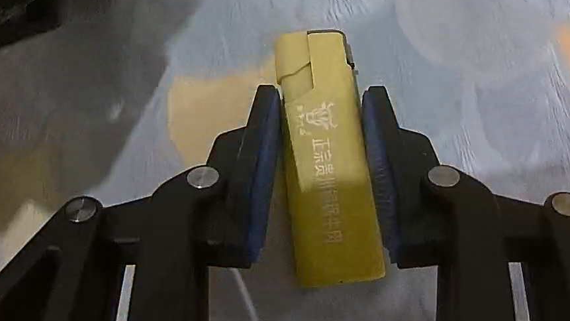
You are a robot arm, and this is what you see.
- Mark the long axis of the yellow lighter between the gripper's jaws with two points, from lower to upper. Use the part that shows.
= [342, 285] and [310, 30]
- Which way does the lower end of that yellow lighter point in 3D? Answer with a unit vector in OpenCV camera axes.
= (0.08, 0.98, -0.17)
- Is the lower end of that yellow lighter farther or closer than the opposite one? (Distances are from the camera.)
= closer
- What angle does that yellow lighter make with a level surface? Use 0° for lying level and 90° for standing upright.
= 3°
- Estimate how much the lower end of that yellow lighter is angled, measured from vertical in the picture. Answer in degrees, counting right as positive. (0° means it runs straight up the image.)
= 7
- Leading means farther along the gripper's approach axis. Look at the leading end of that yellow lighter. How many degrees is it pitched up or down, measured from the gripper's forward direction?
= 42° up
